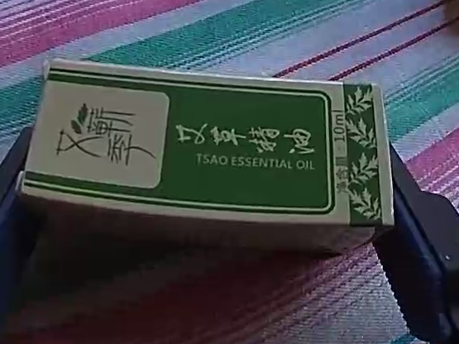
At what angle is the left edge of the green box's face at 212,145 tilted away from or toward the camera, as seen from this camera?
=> Toward by 3 degrees
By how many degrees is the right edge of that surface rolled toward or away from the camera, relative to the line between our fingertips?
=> Away by 1 degree
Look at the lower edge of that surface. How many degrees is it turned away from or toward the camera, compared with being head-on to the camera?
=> Toward by 23 degrees
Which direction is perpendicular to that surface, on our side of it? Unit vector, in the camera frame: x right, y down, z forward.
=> (0.08, -0.34, -0.94)
